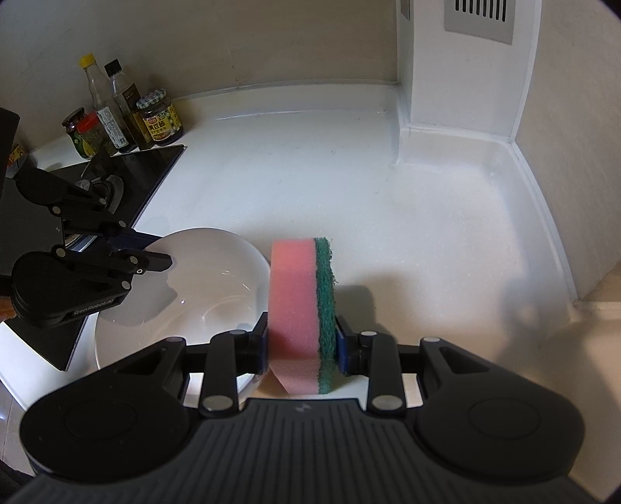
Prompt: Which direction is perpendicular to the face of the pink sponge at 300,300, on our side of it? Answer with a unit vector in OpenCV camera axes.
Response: (0.00, -0.49, -0.87)

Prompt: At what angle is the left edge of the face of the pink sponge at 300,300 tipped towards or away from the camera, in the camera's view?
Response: 2 degrees away.

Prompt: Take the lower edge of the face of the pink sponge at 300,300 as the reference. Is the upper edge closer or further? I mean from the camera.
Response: Further.

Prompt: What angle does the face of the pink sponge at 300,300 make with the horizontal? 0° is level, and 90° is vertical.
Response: 9 degrees.

